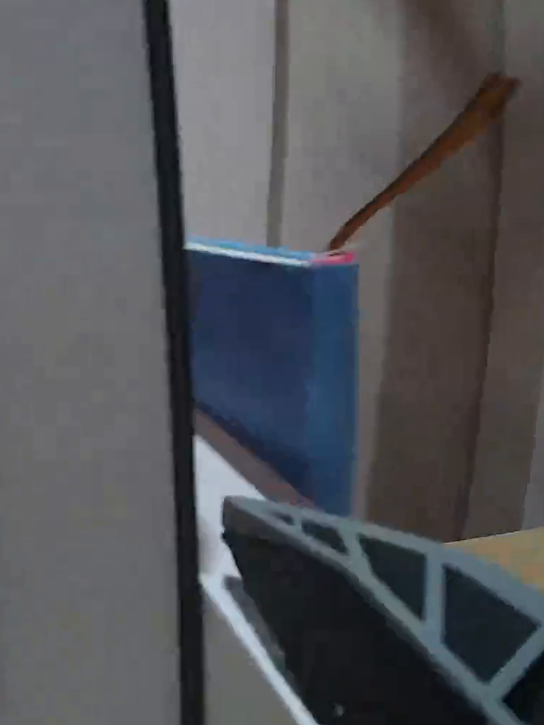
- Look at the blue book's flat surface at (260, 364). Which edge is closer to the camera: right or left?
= The right edge.
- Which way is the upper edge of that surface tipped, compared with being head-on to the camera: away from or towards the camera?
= Towards the camera.
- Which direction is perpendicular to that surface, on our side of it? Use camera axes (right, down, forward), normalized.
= x=-0.77, y=0.14, z=-0.63
